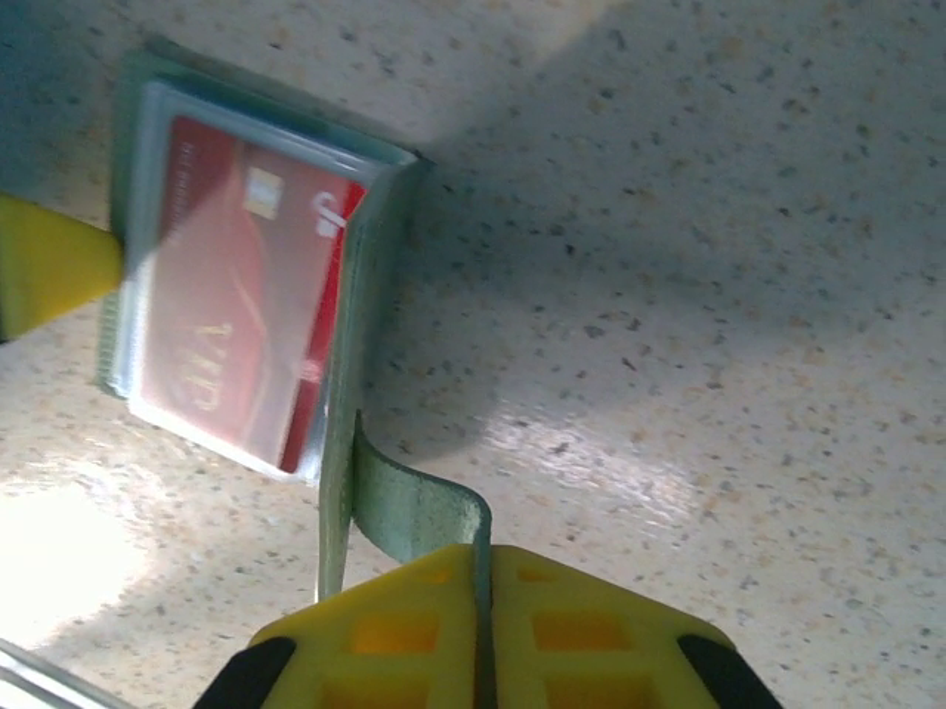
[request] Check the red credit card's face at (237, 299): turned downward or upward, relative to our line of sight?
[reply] Down
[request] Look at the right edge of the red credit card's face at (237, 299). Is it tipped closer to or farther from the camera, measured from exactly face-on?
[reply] Closer
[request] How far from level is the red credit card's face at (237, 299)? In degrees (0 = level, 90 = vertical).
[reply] 1°
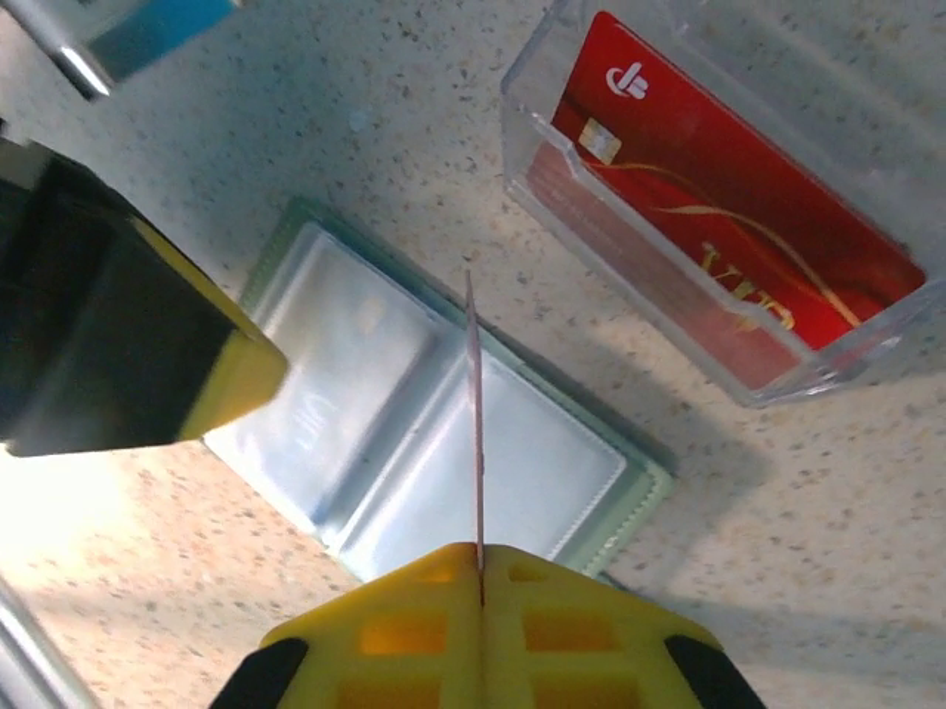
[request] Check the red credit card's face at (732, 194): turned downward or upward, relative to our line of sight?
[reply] Down
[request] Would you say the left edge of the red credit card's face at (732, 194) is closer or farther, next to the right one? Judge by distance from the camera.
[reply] Farther
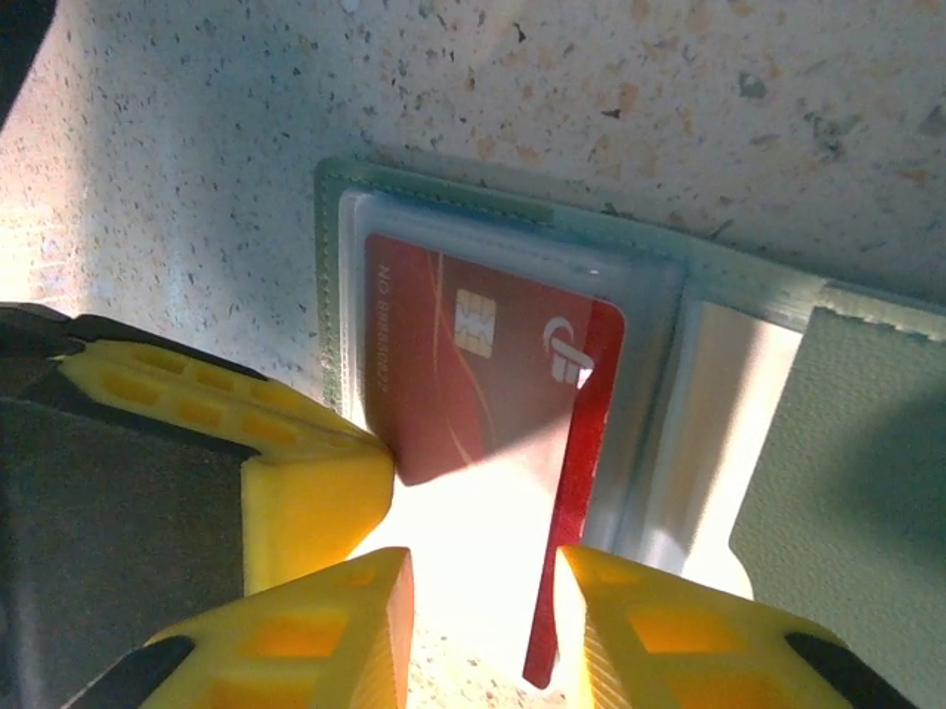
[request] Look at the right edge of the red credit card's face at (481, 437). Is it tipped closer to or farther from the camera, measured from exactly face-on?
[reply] Closer
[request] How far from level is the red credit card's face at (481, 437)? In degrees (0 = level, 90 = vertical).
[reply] 1°
